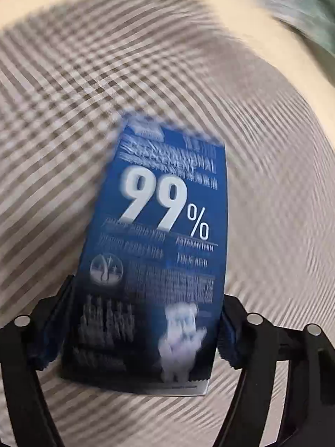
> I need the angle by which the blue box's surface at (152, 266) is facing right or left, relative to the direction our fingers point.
Right by 7 degrees
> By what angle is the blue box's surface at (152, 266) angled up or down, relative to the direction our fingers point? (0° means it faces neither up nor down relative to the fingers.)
Up by 36 degrees
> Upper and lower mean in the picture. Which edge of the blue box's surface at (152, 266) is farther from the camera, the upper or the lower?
Upper
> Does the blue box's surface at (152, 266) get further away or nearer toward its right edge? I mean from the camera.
Further away
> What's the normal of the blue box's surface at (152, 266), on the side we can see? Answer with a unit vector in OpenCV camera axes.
(0.22, -0.36, -0.91)
